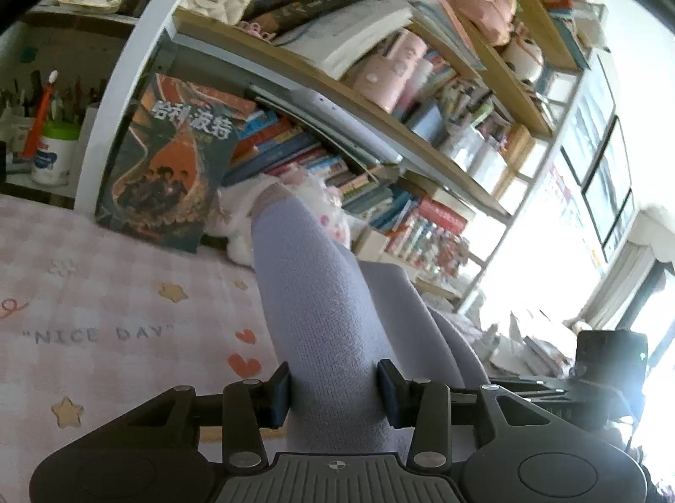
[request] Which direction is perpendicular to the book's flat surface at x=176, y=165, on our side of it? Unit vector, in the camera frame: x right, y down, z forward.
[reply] [0.32, 0.14, -0.94]
